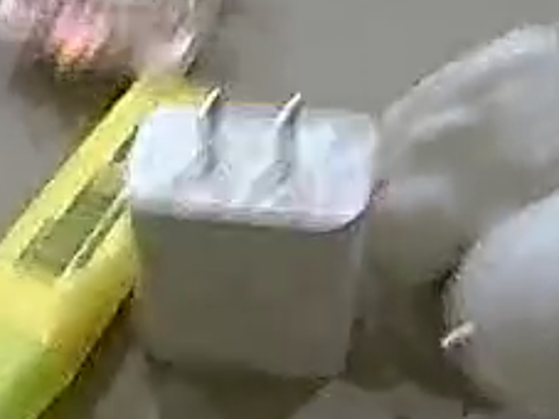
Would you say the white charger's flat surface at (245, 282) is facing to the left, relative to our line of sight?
Yep.
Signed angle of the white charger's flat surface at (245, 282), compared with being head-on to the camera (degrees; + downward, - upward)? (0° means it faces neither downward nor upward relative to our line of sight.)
53
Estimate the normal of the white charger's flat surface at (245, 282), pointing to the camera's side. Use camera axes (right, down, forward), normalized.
x=-0.14, y=0.76, z=-0.63
